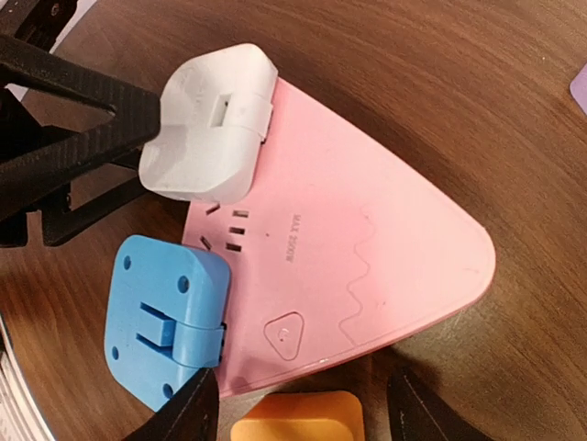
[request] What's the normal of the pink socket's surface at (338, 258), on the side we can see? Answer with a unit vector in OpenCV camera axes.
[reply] [-0.45, -0.22, -0.87]
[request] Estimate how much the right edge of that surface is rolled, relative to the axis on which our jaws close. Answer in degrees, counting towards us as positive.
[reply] 25
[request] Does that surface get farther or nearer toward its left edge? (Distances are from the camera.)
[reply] farther
